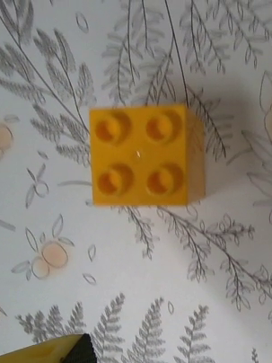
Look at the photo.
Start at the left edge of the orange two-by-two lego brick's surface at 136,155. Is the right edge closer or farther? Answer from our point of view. Closer.
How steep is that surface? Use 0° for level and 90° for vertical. 2 deg.
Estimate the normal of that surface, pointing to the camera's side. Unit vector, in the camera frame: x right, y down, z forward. (-0.29, 0.03, -0.96)
